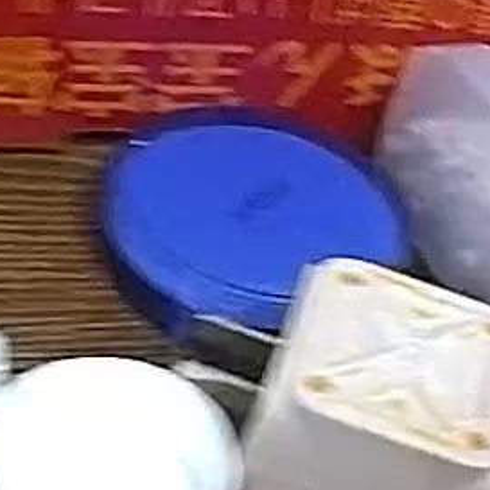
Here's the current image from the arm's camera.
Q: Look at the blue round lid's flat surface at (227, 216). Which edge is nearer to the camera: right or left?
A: The left edge.
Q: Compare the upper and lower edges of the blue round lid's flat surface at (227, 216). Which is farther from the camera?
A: The upper edge.
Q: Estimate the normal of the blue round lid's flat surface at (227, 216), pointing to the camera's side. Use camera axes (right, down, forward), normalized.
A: (0.14, -0.71, -0.69)
